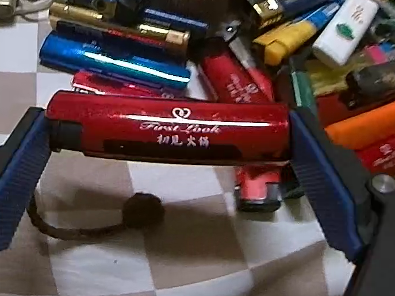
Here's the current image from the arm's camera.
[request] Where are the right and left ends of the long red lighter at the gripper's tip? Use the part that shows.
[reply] column 291, row 136 and column 45, row 117
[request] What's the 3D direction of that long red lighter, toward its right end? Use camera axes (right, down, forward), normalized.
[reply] x=1.00, y=0.07, z=0.06
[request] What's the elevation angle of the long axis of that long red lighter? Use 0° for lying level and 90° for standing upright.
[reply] 4 deg
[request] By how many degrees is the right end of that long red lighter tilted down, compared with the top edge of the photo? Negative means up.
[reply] 4
